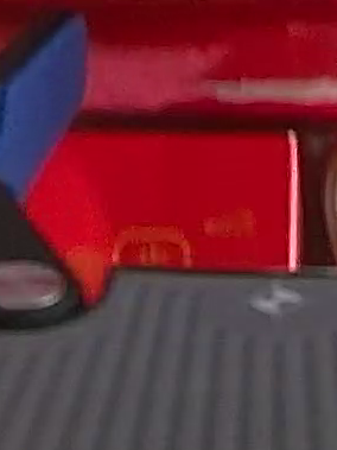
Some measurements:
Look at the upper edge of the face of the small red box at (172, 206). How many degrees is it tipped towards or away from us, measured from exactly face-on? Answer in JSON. {"direction": "away", "degrees": 5}
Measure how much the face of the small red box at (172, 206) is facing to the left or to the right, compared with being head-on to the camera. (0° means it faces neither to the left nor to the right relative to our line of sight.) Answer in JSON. {"direction": "left", "degrees": 13}
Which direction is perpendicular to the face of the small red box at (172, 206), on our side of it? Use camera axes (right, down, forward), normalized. x=-0.23, y=-0.07, z=-0.97
